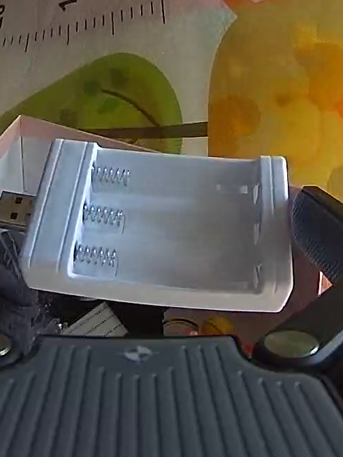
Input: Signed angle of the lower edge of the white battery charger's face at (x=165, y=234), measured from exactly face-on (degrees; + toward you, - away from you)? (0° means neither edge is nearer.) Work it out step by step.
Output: Normal (right, down, forward): [0.05, -0.43, -0.90]
Result: 24
